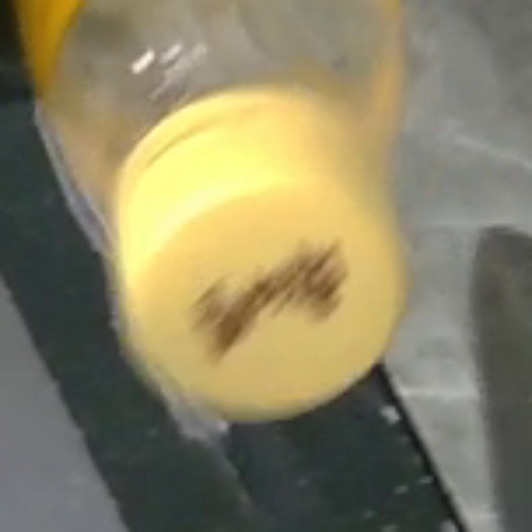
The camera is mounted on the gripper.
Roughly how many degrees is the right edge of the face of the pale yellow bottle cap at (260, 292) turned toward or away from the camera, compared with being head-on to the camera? 4 deg away.
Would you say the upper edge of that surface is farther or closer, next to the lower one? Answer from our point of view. Closer.
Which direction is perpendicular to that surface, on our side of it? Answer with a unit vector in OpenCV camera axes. x=0.07, y=0.43, z=-0.90
